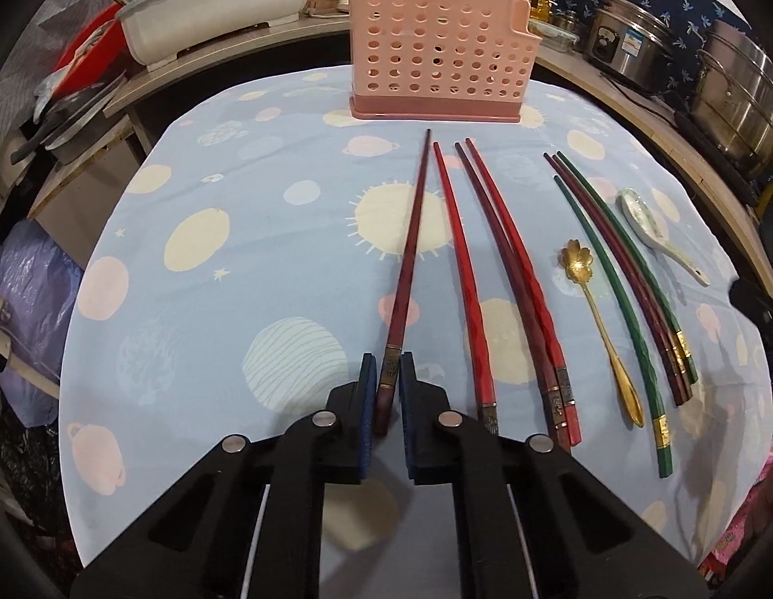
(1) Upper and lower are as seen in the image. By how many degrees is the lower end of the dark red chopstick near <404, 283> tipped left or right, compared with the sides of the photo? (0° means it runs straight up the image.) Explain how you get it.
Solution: Ends: lower <377, 436>; upper <429, 129>
Result: Left by 10 degrees.
